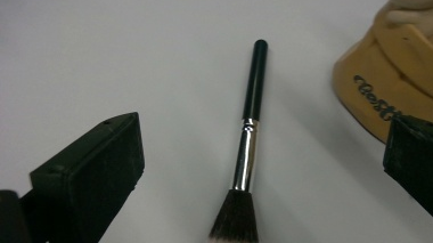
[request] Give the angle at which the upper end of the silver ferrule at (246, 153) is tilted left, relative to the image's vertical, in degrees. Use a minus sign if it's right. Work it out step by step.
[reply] Ends: upper (252, 119); lower (240, 190)
Result: -9
